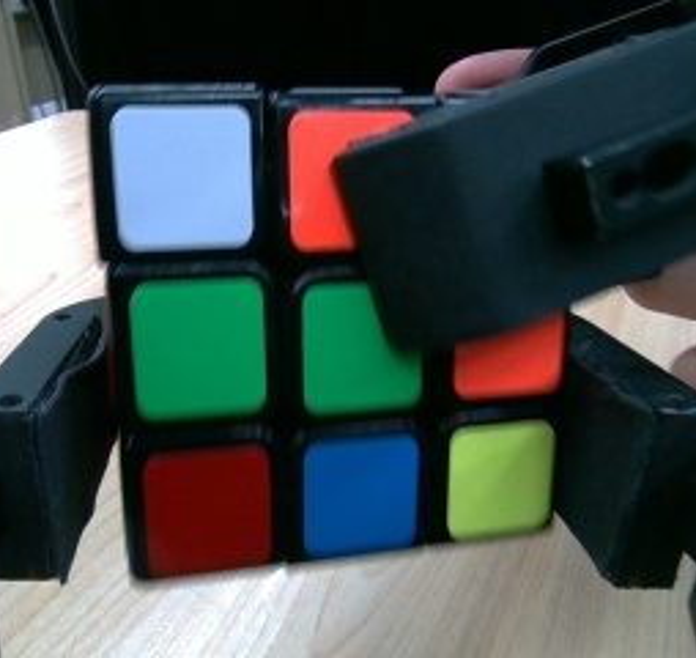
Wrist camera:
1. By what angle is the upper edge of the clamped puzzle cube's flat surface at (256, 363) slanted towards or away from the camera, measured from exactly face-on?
16 deg towards
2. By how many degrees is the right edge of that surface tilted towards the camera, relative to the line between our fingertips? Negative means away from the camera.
-7
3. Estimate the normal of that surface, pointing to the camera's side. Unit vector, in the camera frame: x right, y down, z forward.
(0.28, 0.21, -0.94)
